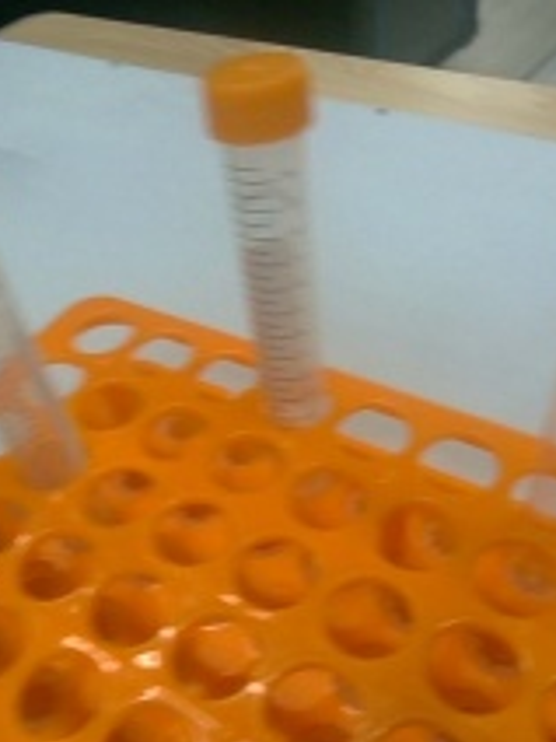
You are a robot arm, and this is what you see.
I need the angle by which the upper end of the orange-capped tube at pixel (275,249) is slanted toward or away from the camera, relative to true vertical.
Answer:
Away by 4 deg.
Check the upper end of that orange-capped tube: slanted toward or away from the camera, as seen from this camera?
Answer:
Toward.
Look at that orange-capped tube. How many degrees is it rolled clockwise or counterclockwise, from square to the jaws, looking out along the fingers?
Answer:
Counterclockwise by 7 deg.
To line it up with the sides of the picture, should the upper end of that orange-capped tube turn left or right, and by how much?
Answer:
Turn it right by 6 deg.
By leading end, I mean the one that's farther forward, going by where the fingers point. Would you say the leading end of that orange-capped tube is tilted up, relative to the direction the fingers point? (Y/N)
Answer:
N
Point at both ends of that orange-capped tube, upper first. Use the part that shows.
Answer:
(253,54) and (295,426)
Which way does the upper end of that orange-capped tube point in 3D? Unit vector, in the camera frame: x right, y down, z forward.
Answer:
x=-0.10, y=-0.77, z=-0.63
